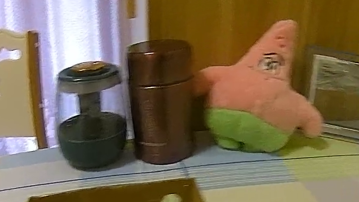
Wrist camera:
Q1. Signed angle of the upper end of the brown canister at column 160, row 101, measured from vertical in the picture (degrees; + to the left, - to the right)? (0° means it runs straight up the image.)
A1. 2

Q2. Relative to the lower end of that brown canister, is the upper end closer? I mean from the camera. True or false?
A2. True.

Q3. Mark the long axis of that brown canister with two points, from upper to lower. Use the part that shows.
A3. column 159, row 39 and column 162, row 164

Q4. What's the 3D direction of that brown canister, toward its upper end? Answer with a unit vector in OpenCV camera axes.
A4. [-0.02, -0.97, -0.25]

